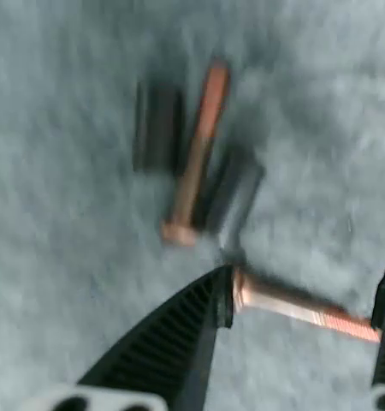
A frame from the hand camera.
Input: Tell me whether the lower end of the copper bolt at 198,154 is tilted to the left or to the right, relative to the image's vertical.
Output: left
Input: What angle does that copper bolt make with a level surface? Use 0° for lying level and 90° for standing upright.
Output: 5 degrees
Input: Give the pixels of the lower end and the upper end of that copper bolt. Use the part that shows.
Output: 174,243 and 222,62
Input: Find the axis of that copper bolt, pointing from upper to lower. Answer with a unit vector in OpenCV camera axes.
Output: (-0.25, 0.96, 0.11)
